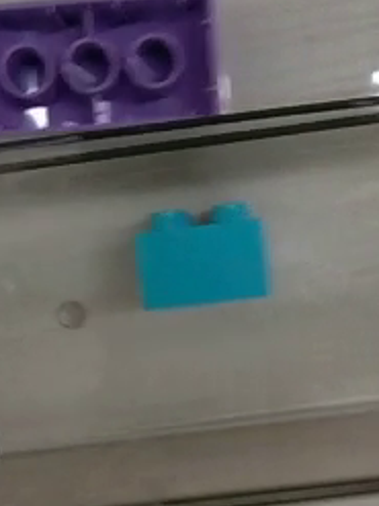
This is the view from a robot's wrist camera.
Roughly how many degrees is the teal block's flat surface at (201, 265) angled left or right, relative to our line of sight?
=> 7 degrees left
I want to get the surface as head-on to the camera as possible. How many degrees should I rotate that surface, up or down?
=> Turn it 8 degrees up
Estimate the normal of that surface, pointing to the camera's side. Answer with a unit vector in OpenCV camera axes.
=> (-0.13, 0.12, -0.98)
